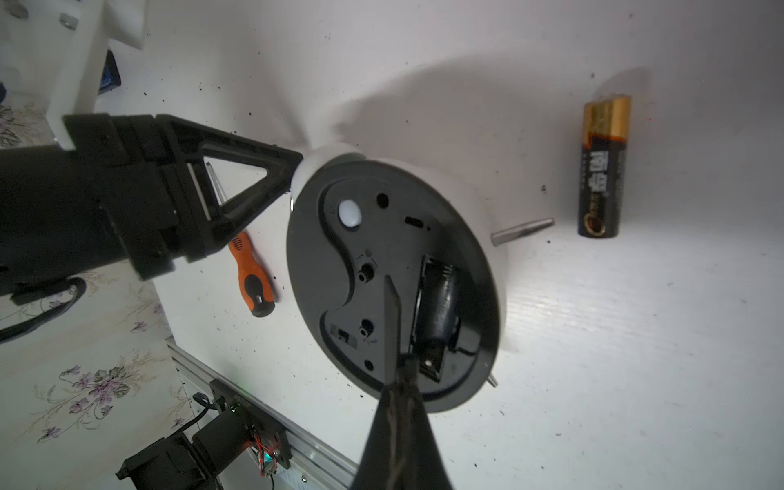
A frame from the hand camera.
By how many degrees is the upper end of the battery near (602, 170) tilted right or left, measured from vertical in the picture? Right by 6°.
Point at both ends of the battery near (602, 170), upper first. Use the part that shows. (611, 96) and (595, 238)
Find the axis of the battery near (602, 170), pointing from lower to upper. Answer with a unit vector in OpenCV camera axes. (-0.07, -0.96, -0.26)
